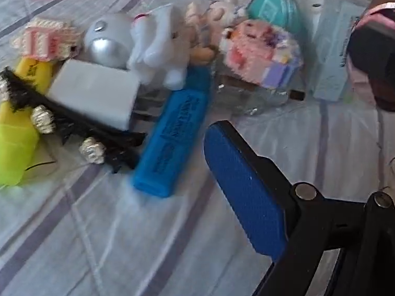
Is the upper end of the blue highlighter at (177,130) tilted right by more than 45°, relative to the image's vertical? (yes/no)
no
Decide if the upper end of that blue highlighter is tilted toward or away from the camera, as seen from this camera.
away
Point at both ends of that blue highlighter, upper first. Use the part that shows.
(203,64) and (147,195)
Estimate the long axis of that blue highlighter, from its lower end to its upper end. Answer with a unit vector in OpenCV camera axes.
[0.26, -0.76, 0.60]
